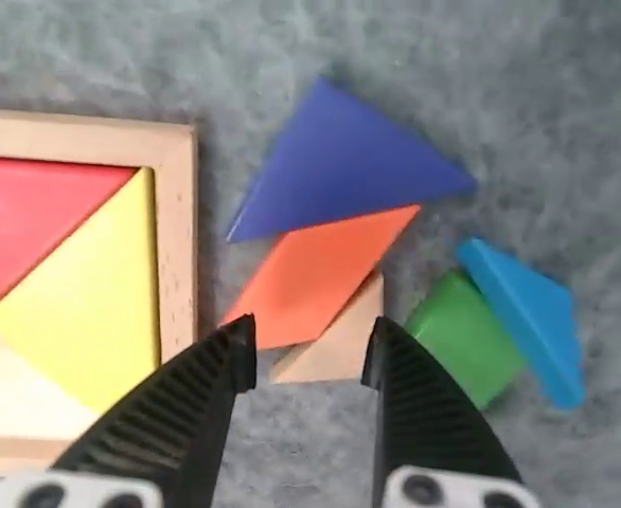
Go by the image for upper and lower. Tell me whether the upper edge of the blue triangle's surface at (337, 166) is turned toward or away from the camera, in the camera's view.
Toward the camera.
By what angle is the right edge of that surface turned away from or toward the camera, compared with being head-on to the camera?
Away from the camera by 6 degrees.
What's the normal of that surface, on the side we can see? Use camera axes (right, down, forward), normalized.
[0.05, 0.46, -0.89]
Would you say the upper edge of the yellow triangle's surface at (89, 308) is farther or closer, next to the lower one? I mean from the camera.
Closer.
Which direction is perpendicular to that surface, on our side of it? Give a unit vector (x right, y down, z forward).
[0.04, 0.43, -0.90]
